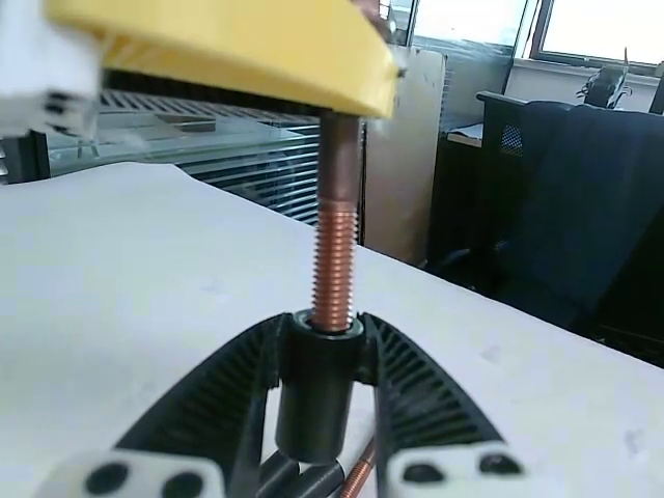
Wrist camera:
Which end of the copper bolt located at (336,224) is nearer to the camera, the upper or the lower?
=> The upper end
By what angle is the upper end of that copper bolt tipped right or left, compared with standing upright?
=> Left by 4°
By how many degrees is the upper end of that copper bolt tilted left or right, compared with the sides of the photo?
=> Right by 3°
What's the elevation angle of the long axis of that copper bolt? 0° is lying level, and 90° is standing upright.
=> 83°
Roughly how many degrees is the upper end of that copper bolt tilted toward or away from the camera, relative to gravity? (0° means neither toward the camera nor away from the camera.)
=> Away from the camera by 5°
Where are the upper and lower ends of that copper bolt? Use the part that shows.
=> (341,114) and (331,332)
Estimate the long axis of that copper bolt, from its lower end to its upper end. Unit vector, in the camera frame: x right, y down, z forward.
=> x=0.04, y=-0.95, z=-0.31
